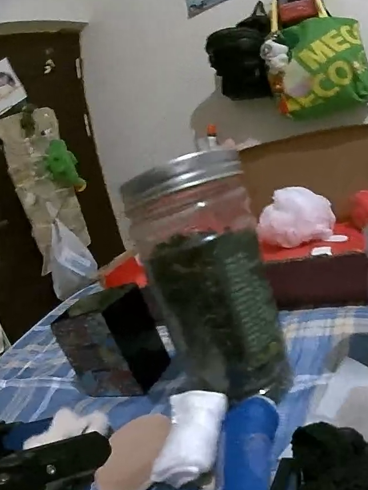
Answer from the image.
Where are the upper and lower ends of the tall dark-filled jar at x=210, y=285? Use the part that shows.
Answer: x=171, y=160 and x=258, y=408
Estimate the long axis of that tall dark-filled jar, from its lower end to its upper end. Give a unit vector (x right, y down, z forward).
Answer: (-0.34, -0.93, -0.13)
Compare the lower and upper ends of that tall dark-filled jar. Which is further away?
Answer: The lower end
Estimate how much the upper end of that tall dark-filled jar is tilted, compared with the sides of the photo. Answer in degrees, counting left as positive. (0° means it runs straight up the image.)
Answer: 19
